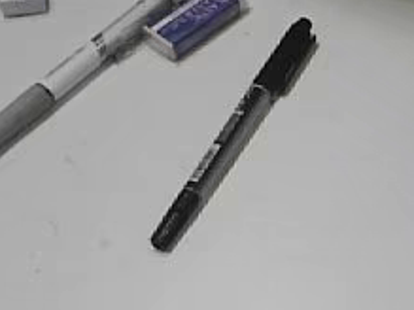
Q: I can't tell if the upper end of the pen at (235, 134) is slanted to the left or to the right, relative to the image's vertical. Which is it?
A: to the right
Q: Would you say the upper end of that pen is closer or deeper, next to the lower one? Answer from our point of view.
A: deeper
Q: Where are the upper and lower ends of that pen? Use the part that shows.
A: (311, 22) and (156, 248)
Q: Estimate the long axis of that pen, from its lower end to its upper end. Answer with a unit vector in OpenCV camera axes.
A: x=0.50, y=-0.74, z=0.46
